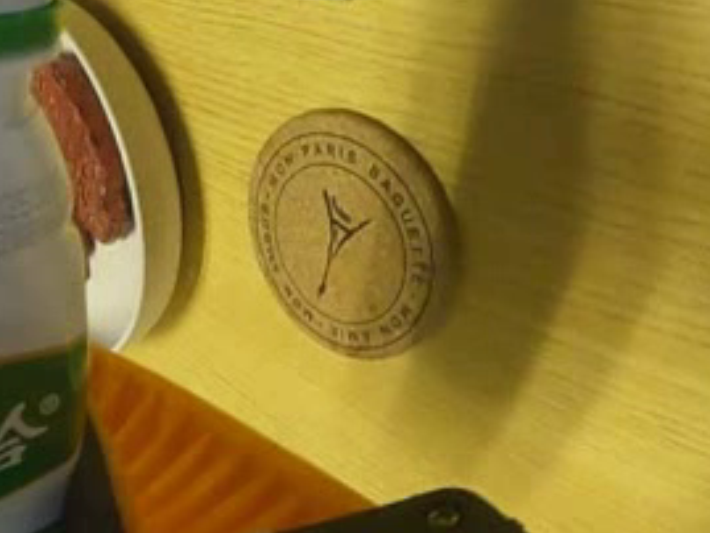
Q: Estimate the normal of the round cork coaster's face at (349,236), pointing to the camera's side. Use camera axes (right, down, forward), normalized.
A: (-0.69, 0.36, -0.63)
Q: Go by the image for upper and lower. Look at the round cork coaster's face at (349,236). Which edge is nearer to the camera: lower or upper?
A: The upper edge.
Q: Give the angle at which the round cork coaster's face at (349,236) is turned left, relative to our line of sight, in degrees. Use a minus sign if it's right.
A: 48
